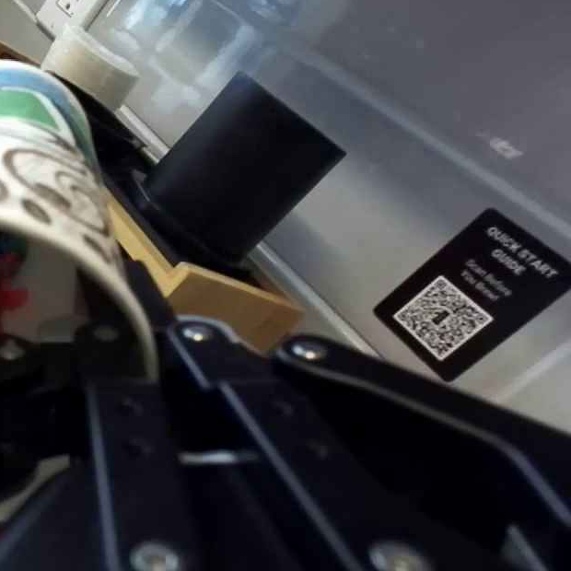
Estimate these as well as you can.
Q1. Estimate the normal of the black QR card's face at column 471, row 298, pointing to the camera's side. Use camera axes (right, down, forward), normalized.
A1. [-0.45, -0.20, -0.87]

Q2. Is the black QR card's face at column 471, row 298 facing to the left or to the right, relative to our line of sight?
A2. to the left

